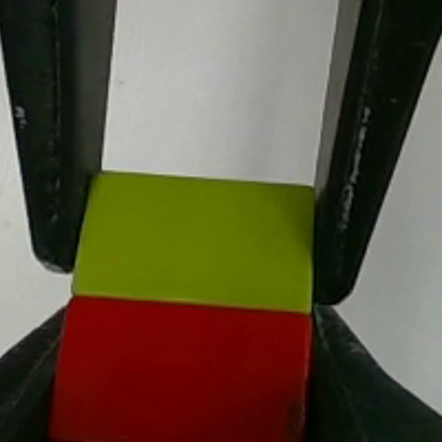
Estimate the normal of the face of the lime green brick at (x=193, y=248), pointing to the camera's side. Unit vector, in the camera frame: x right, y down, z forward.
x=0.02, y=-0.48, z=-0.88
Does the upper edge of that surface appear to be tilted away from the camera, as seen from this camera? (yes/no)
yes
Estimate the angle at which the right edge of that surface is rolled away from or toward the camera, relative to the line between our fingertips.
away from the camera by 1°
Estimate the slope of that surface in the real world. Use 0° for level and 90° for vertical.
16°
